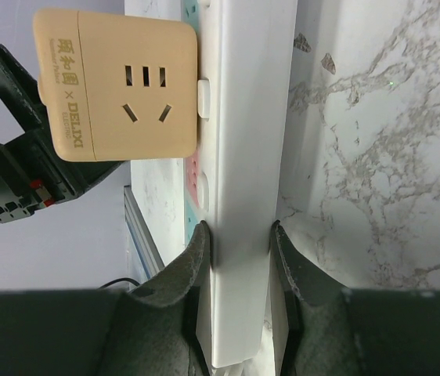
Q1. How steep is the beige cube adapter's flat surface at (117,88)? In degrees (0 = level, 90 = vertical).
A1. 76 degrees

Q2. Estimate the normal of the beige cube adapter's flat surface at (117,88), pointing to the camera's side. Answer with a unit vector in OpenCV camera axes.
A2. x=0.23, y=0.34, z=-0.91

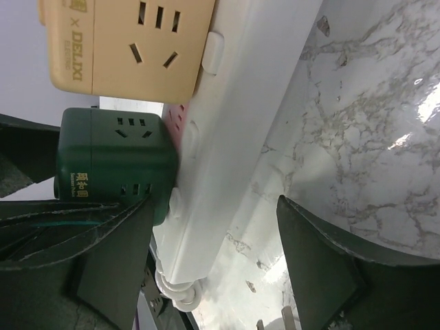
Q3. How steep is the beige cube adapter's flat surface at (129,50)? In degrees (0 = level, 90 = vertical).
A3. 72 degrees

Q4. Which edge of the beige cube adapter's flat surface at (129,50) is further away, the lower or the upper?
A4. the lower edge

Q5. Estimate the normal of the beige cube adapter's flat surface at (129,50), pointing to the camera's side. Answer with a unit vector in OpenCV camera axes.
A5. x=0.27, y=0.57, z=-0.77

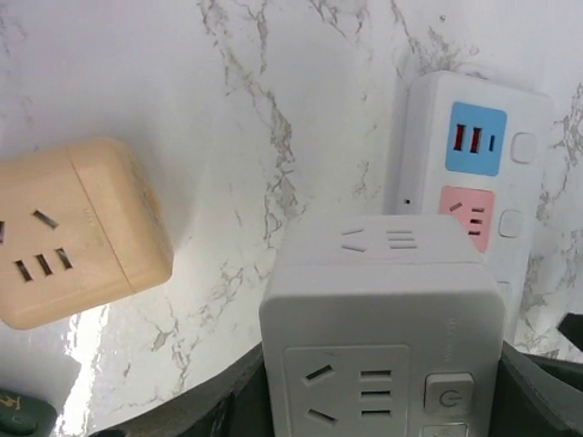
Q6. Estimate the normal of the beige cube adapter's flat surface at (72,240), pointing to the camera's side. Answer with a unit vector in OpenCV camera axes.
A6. x=0.22, y=0.10, z=-0.97

